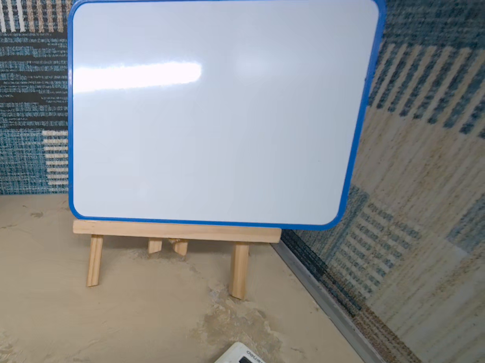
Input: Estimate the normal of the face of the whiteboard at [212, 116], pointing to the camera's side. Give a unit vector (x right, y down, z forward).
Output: (0.38, 0.08, -0.92)
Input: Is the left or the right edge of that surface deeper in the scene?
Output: The right edge.
